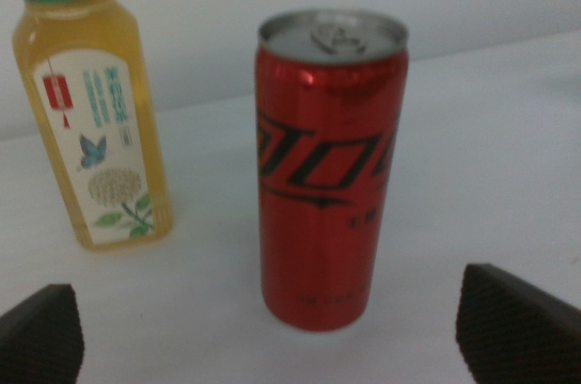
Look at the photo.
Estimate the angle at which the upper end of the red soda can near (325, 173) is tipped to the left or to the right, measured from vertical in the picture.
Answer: 3° right
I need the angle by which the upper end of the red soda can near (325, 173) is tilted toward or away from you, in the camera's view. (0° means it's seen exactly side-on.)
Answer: 34° toward
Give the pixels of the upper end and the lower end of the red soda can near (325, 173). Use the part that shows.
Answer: (335, 9) and (316, 330)
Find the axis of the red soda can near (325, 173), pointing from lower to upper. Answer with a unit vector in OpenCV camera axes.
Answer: [0.01, -0.84, -0.54]
